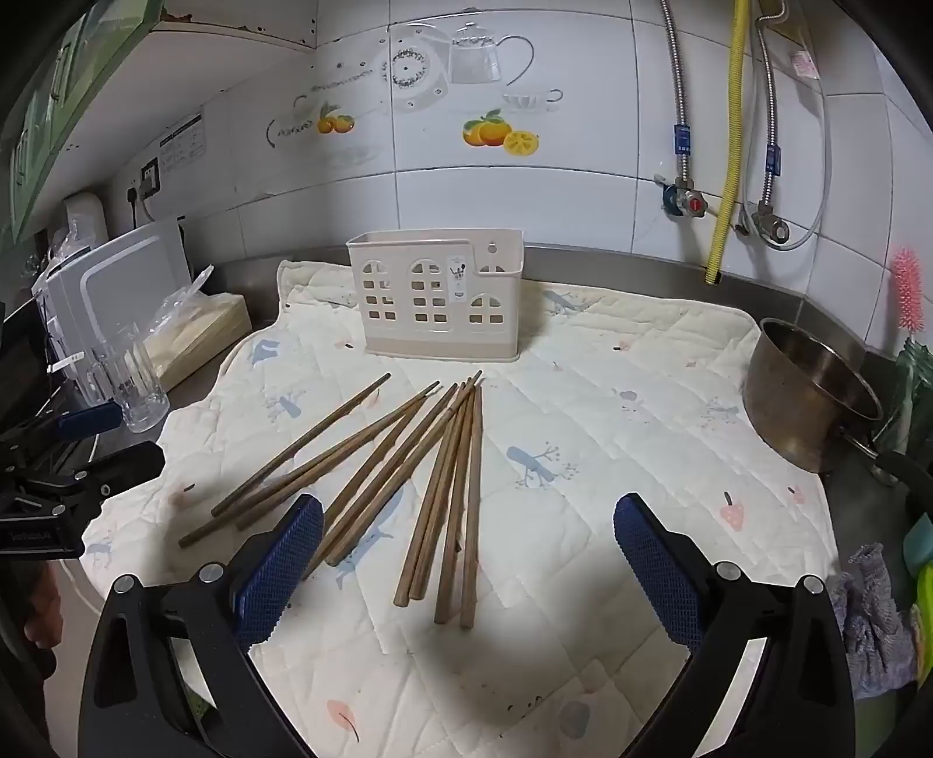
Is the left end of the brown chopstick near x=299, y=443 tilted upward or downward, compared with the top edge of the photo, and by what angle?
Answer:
down by 38°
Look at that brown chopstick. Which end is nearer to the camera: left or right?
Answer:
left
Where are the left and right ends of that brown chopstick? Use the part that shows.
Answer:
x=212, y=514 and x=391, y=375
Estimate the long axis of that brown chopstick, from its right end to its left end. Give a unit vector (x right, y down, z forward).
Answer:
(-0.54, 0.48, -0.69)
